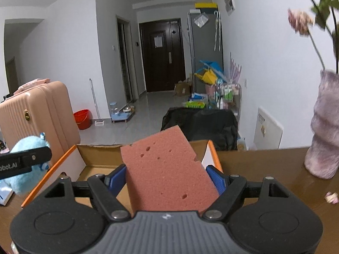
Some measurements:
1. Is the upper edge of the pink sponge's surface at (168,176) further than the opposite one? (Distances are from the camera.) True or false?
True
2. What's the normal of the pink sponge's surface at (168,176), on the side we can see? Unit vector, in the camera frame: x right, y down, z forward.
(-0.18, -0.74, -0.65)
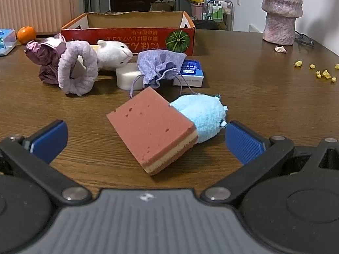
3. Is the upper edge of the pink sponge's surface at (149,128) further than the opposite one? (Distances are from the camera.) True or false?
True
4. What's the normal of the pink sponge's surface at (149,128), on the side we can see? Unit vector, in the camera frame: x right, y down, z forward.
(-0.32, -0.61, -0.73)
